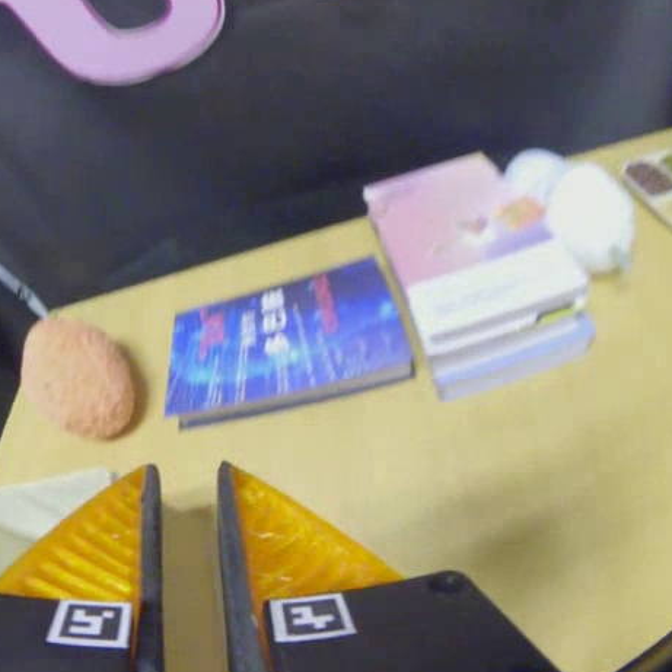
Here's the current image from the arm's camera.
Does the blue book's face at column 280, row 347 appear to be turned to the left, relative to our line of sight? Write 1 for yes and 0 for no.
1

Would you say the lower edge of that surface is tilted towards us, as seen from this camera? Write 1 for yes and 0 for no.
1

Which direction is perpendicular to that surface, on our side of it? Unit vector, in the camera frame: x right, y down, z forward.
[-0.24, -0.61, -0.76]

